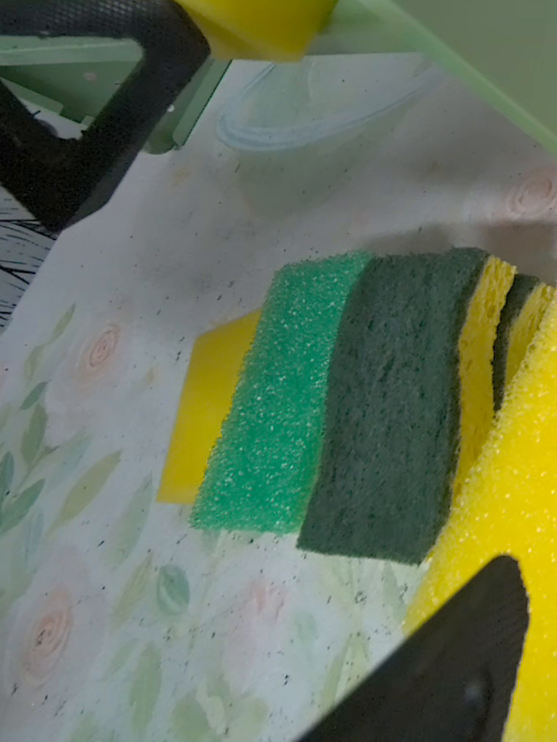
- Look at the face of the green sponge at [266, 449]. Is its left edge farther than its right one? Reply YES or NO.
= YES
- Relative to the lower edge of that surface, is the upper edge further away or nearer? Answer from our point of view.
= Further away.
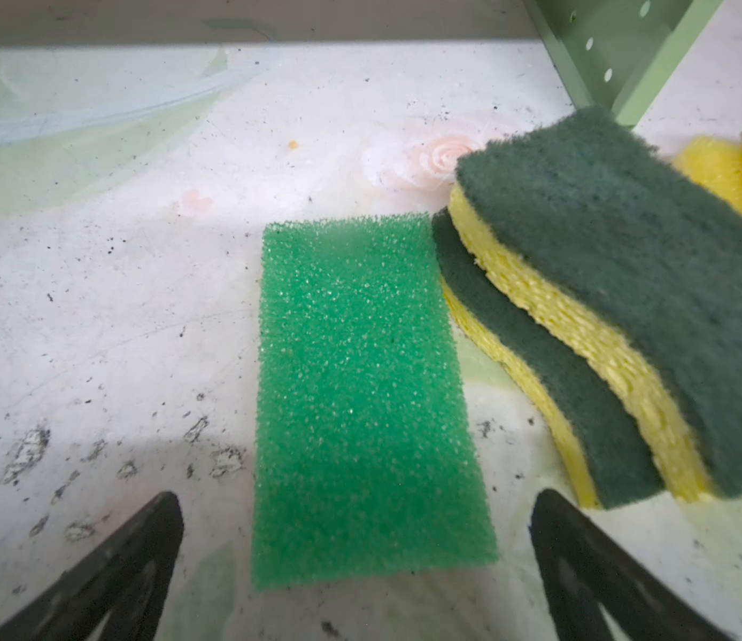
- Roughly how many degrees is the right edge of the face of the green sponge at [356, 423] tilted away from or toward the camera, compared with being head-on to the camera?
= 0 degrees.
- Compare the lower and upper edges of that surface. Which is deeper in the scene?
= Upper.
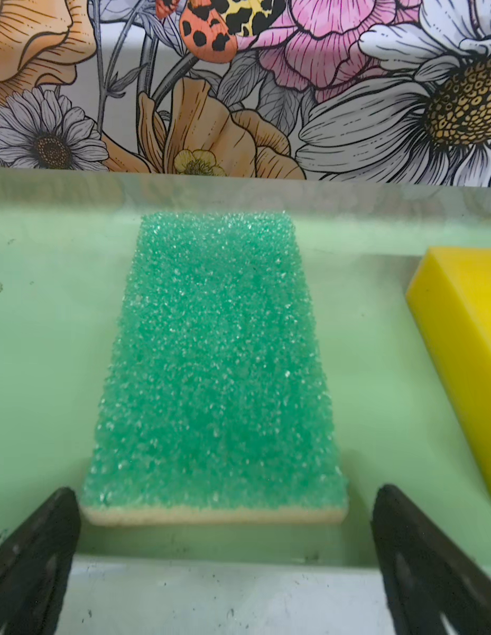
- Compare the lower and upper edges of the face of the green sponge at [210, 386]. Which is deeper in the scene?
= Upper.
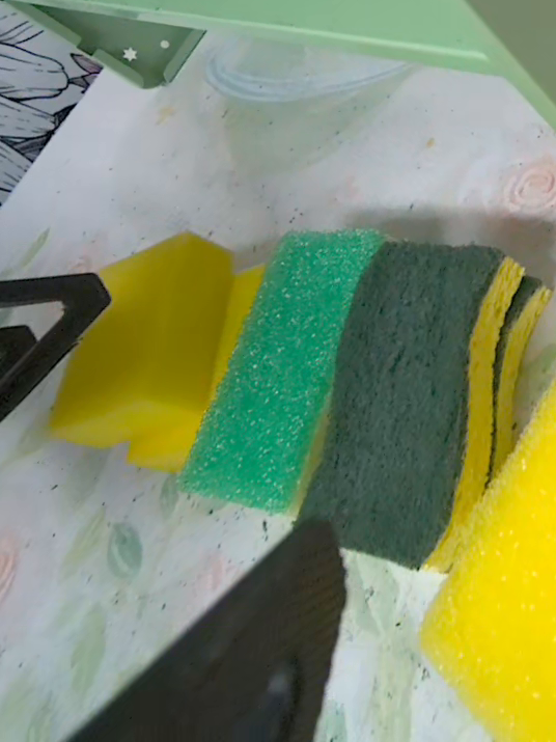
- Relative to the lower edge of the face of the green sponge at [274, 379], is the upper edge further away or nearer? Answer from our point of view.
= Further away.
